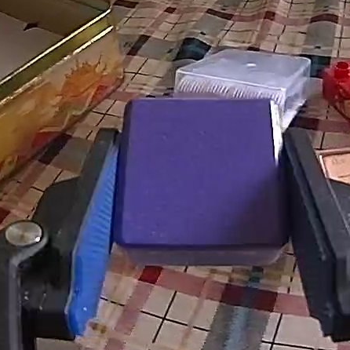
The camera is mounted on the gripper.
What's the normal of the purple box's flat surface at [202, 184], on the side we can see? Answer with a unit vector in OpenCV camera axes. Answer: x=-0.05, y=-0.36, z=-0.93
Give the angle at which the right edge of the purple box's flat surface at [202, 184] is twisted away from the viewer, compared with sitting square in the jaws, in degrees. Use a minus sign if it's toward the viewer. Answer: -1
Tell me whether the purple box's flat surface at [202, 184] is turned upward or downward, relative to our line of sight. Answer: up
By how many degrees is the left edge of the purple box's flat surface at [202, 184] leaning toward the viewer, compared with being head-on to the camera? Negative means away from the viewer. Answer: 0
